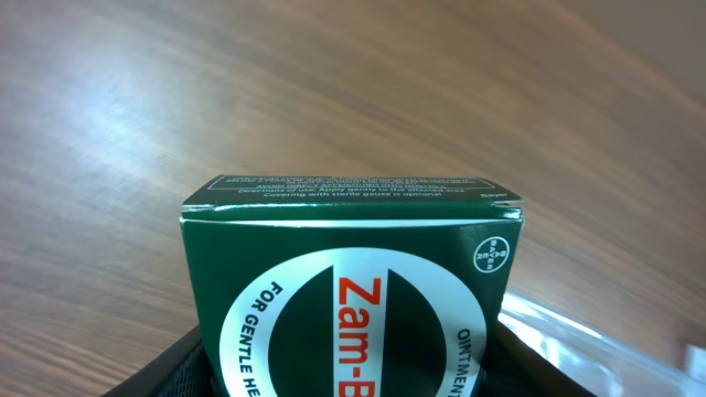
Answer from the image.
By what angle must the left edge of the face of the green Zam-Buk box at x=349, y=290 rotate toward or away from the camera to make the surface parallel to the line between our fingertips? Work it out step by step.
Normal (right, down, forward): (0.04, 0.31, -0.95)
Line between the fingertips: (1.00, 0.01, 0.00)
Result: turn it away from the camera by 3°
